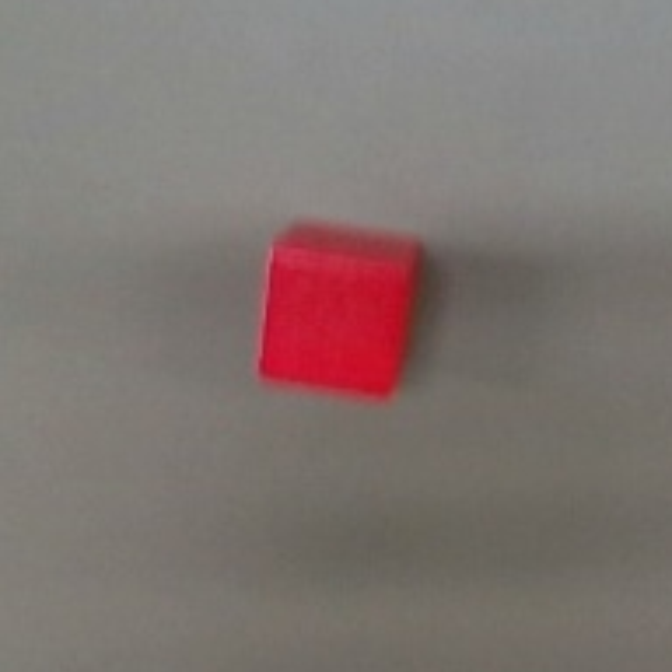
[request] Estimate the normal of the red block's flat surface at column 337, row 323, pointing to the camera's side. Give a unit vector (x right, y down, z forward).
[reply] x=-0.13, y=0.26, z=-0.96
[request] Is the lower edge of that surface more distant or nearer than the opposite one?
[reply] more distant
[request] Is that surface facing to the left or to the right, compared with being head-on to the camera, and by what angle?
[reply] 8° to the left
